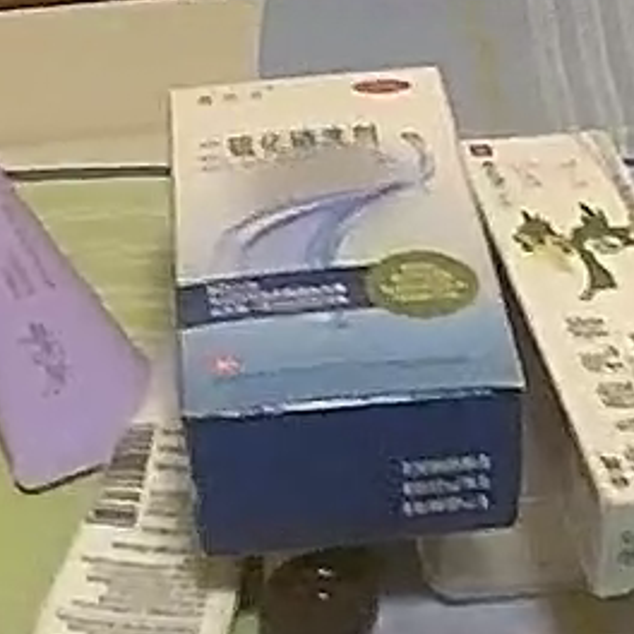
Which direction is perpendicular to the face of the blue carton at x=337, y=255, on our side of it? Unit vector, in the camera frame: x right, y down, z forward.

(-0.04, -0.78, -0.62)

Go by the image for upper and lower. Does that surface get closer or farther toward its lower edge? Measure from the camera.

Closer

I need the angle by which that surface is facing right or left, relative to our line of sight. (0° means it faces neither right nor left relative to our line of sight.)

3° left

